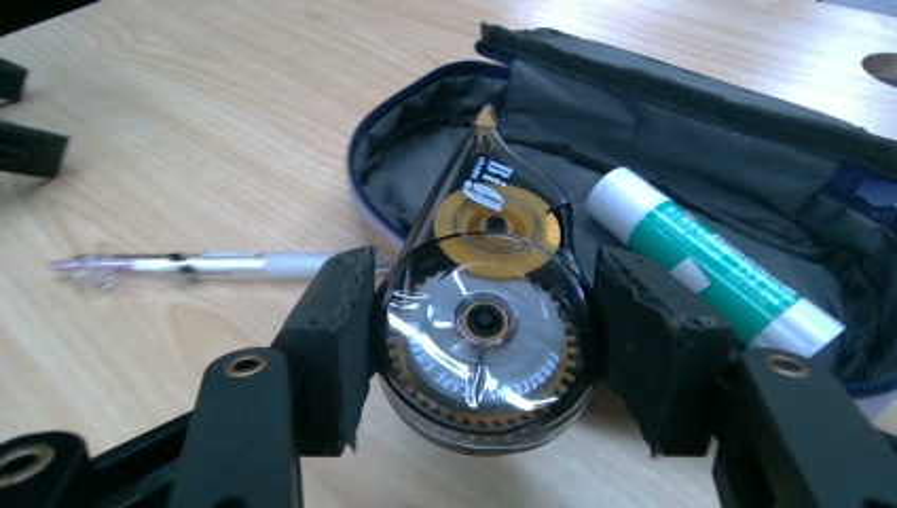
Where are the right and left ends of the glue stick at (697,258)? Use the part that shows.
(818,350) and (598,182)
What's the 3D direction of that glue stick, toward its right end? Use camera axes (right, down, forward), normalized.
[0.53, 0.63, -0.56]
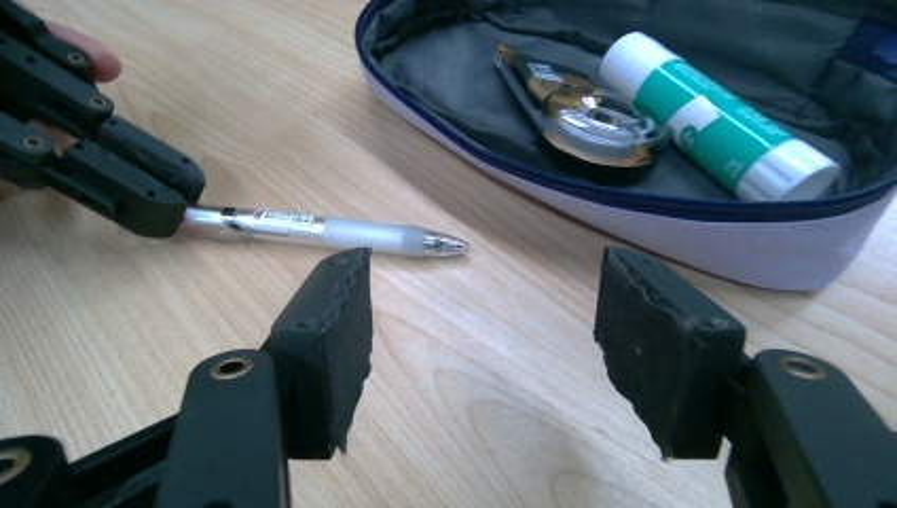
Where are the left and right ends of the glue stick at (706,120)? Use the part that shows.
(612,46) and (810,202)
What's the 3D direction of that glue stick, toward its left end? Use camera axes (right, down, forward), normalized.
[-0.38, -0.72, 0.58]
